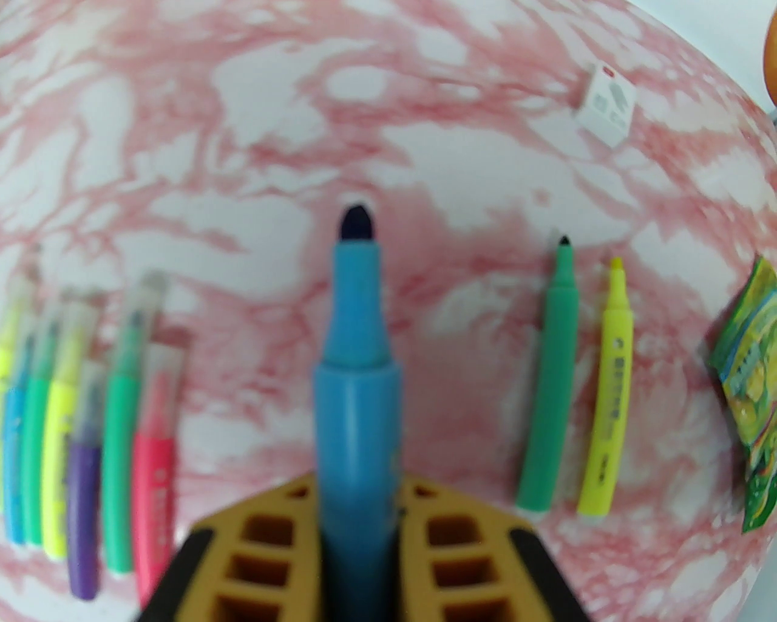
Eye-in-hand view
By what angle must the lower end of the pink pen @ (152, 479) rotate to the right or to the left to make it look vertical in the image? Turn it 3 degrees right
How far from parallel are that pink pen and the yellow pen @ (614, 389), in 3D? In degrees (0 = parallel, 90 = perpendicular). 2 degrees
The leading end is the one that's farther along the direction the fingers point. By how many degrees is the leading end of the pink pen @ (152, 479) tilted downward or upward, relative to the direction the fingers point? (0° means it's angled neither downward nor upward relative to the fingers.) 48 degrees up
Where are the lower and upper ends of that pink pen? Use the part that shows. (155, 607) and (167, 345)
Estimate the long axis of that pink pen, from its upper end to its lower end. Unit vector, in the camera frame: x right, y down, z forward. x=-0.11, y=0.97, z=-0.22
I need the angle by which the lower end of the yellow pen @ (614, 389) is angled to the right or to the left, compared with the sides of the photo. 6 degrees left
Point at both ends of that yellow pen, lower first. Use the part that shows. (592, 517) and (617, 257)
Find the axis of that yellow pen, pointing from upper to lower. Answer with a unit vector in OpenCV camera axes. x=-0.14, y=0.97, z=-0.20
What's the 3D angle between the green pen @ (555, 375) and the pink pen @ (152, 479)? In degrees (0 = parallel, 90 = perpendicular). 3 degrees
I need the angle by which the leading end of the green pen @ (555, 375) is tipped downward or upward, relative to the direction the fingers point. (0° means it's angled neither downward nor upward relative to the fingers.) 51 degrees up
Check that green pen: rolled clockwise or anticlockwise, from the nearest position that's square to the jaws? Clockwise
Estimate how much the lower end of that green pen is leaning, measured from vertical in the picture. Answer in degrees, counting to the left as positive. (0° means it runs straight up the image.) 6
